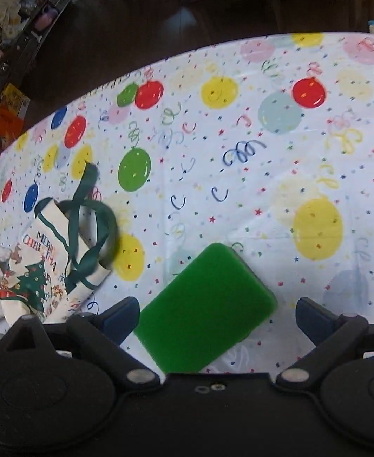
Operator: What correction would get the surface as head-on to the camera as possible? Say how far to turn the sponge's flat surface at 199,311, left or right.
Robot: Turn it 21 deg right.
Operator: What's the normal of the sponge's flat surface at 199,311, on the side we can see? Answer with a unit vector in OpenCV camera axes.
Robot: (-0.39, -0.17, -0.91)
